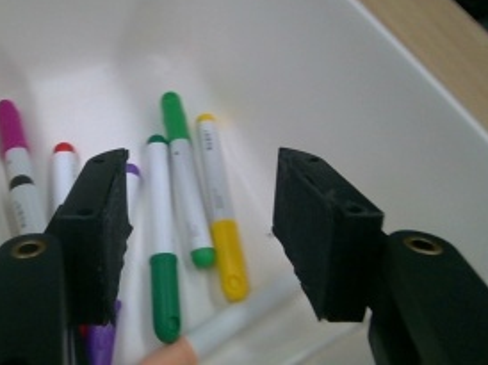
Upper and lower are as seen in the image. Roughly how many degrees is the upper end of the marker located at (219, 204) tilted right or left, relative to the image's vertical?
Left by 11°.
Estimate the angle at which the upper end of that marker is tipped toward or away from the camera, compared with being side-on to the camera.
Away by 28°.
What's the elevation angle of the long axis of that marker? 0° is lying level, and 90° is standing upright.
4°.
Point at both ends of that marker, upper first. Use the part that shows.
(202, 114) and (238, 300)
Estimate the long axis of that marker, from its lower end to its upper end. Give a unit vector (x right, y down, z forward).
[-0.20, -0.85, 0.48]
